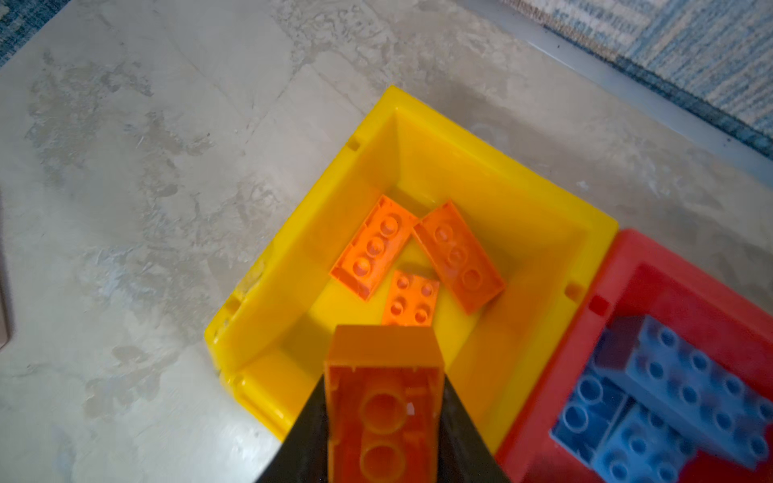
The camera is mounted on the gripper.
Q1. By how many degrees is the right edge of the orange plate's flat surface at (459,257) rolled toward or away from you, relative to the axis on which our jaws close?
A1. Away from me by 1 deg

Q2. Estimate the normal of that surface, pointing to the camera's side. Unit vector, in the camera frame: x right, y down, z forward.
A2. x=0.03, y=-0.15, z=-0.99

